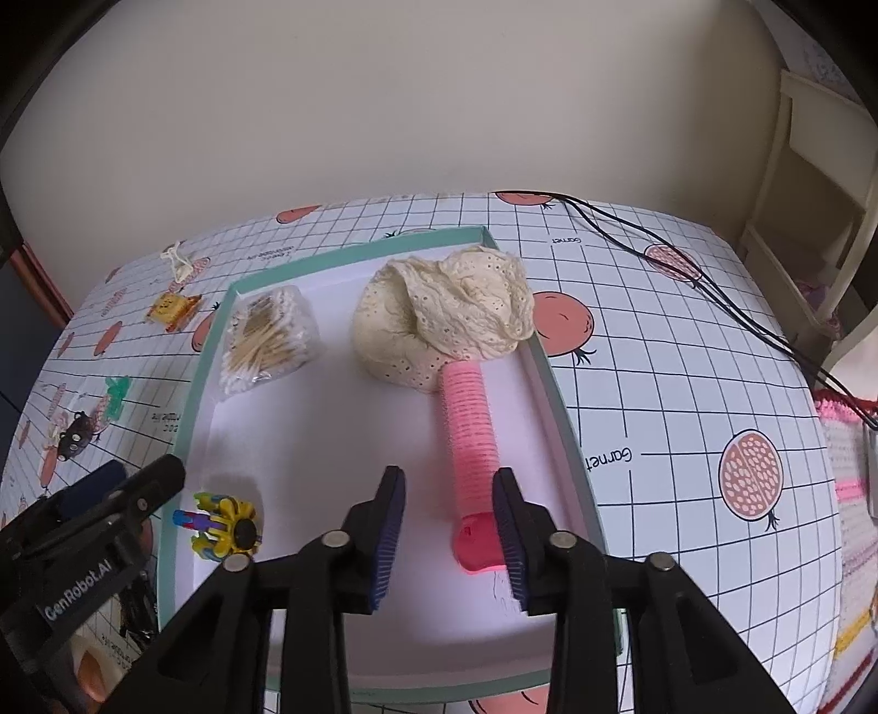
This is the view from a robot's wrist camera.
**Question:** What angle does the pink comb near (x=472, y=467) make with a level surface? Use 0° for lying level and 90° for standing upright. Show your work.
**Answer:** Ends: lower (x=481, y=572); upper (x=462, y=361)
Axis, upper to lower (right, down, forward): (0.04, 0.77, -0.64)
Up: (-0.10, -0.62, -0.78)
Result: 1°.

